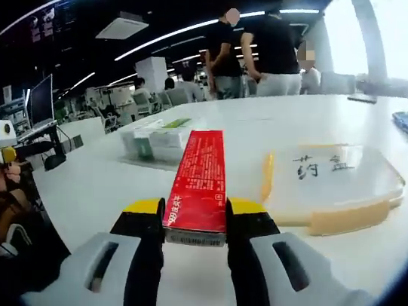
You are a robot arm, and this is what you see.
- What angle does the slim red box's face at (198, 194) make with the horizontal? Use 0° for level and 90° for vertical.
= 11 degrees
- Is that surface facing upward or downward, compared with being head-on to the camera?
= Up
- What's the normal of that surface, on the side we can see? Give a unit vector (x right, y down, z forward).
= x=0.02, y=-0.84, z=-0.55
